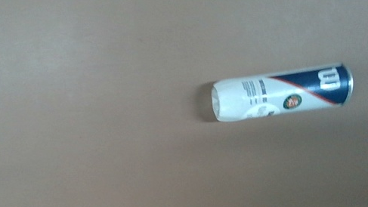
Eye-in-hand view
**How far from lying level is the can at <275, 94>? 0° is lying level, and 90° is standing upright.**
0 degrees

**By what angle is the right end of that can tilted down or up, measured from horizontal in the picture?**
up by 9 degrees

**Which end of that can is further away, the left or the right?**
right

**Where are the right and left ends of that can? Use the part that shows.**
<352, 82> and <212, 103>

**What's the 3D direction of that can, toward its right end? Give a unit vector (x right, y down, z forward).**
[0.99, -0.14, 0.09]

